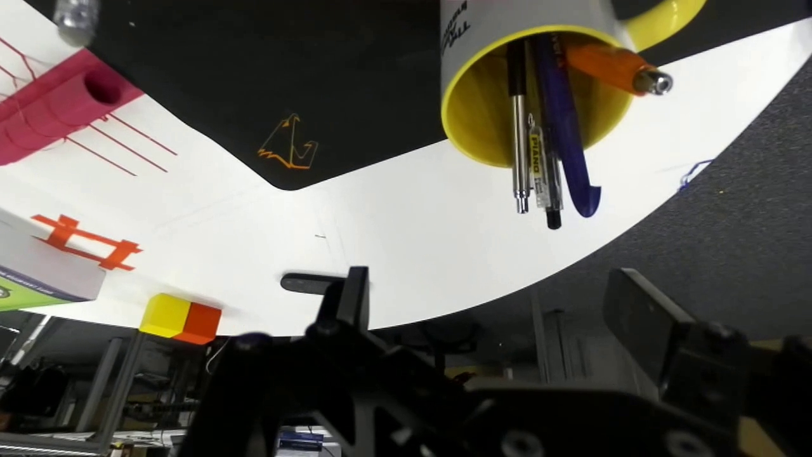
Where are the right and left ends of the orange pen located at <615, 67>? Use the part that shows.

<669, 90> and <563, 46>

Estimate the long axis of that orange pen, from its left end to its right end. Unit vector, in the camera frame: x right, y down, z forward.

(0.15, 0.52, -0.84)

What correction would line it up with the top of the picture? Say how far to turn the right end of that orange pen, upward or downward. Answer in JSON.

{"turn": "up", "degrees": 23}

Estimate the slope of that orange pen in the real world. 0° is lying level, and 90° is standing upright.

60 degrees

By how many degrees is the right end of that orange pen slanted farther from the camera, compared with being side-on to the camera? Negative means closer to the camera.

-57

